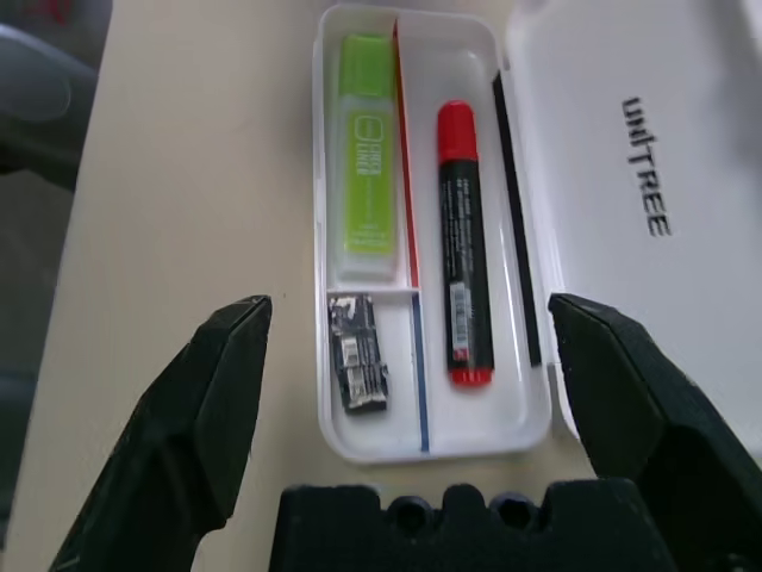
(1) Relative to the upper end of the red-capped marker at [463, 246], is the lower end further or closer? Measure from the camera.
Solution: Closer
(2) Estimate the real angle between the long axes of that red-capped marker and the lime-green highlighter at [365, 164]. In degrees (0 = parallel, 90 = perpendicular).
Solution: 1 deg
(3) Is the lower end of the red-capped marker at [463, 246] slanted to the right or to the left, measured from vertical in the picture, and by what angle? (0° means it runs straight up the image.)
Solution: Right by 3 deg
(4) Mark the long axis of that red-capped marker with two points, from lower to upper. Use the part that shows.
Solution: [469, 386] and [455, 101]
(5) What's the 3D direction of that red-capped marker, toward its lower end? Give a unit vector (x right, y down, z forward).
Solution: [0.00, 0.97, -0.26]
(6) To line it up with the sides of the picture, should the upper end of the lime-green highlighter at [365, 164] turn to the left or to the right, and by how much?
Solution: 0 deg
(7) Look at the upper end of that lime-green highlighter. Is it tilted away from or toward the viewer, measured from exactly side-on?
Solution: Away
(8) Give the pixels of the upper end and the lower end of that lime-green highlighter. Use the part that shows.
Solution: [365, 35] and [366, 279]
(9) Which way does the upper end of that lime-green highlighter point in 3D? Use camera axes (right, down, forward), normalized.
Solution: [-0.01, -0.97, 0.25]
